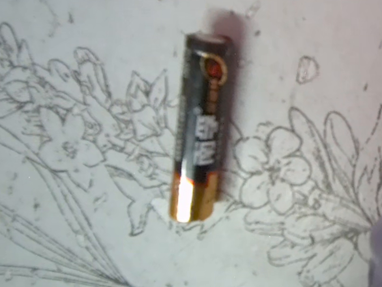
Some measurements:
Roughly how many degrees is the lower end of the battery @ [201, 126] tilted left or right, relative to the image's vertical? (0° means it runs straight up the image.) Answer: 4° left
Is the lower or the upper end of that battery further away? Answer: lower
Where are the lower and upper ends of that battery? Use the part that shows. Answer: [194, 222] and [208, 33]
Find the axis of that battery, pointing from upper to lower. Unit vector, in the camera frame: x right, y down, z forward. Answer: (-0.03, 0.91, 0.41)
